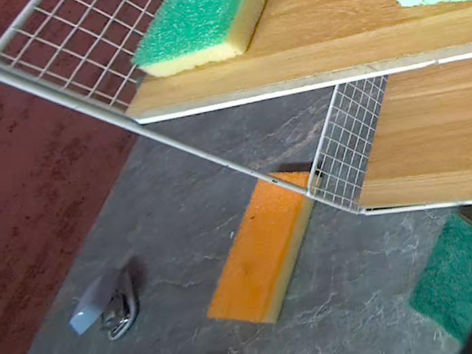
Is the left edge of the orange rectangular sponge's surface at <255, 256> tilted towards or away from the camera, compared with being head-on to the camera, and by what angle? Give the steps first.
Normal (right, down, forward): x=-0.71, y=-0.31, z=-0.63
Result: 45° away from the camera.

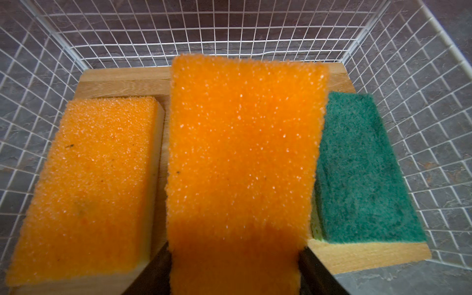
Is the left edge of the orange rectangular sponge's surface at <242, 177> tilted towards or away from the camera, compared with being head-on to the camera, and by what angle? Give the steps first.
Normal (right, down, forward): x=0.03, y=0.09, z=-1.00
Result: 4° towards the camera.

